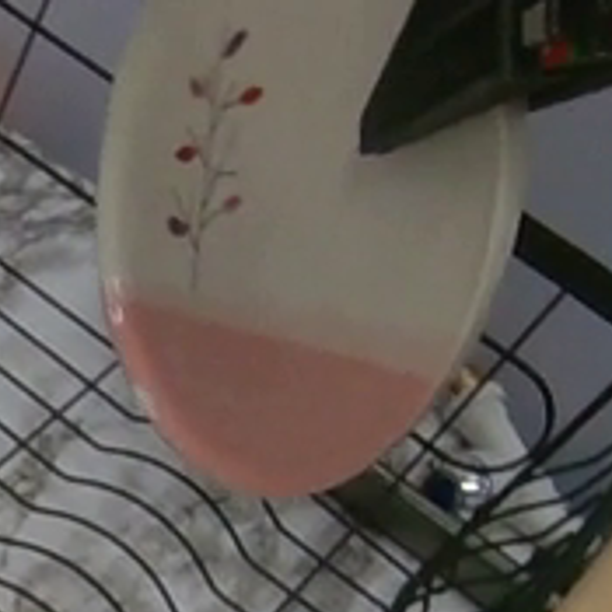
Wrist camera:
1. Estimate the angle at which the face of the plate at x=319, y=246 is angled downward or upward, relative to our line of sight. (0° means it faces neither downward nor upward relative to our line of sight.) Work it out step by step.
Normal (right, down, forward): x=-0.64, y=0.12, z=-0.76
Result: Down by 7°.
